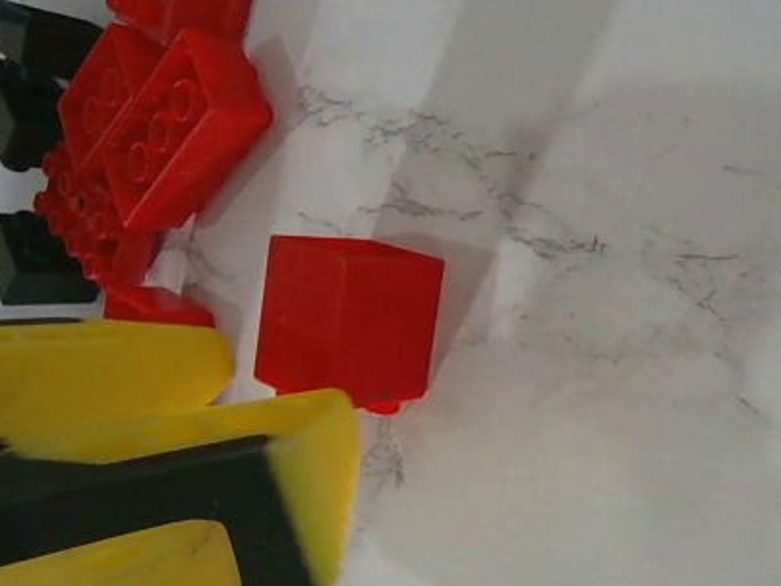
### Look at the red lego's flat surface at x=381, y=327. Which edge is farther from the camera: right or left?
The right edge.

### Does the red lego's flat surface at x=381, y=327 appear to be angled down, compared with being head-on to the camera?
Yes.

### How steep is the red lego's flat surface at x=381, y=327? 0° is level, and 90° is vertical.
88 degrees.

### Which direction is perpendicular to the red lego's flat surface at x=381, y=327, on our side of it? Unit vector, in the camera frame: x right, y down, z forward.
(0.62, 0.22, -0.75)

